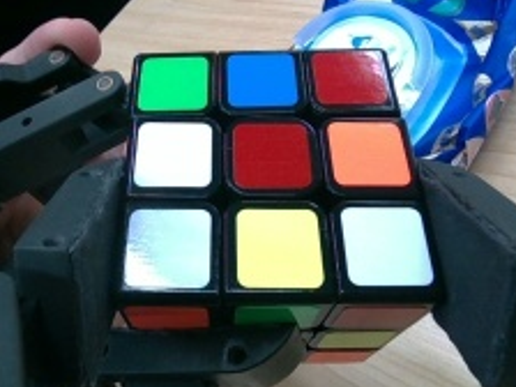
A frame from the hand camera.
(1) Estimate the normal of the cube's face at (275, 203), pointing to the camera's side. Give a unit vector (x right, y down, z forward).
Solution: [0.04, -0.46, -0.89]
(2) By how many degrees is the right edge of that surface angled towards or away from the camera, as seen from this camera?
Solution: away by 4°
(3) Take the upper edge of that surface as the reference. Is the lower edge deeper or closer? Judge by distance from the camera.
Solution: closer
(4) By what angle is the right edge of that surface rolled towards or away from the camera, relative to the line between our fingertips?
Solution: towards by 1°
